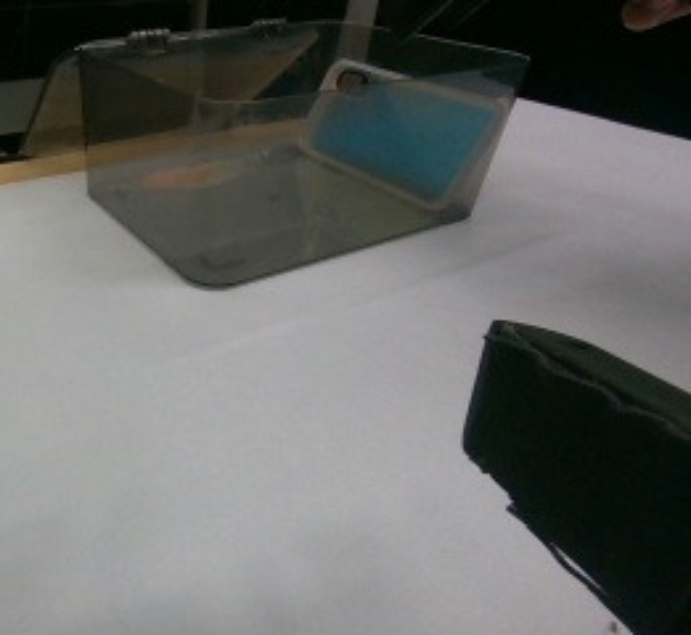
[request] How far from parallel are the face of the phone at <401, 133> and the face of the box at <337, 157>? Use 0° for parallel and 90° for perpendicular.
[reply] 1°
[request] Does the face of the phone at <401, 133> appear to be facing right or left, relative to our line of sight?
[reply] Right
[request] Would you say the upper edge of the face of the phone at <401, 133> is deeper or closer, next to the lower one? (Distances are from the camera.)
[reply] Closer
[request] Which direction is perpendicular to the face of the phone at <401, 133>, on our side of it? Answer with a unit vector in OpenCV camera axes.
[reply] (0.68, 0.51, -0.53)
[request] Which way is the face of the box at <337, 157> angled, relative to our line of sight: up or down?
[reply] Down
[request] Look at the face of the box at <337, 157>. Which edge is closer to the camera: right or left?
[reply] Left
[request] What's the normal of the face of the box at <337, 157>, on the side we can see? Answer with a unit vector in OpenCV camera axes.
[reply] (0.67, 0.51, -0.54)
